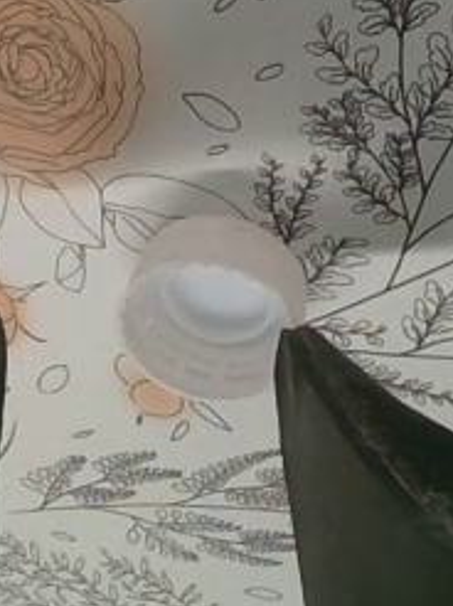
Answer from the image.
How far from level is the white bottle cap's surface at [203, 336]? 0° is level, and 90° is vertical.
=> 10 degrees
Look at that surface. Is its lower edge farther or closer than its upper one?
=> farther
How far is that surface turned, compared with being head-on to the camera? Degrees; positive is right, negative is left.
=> -17
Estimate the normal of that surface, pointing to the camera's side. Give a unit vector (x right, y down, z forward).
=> [-0.23, 0.48, -0.85]
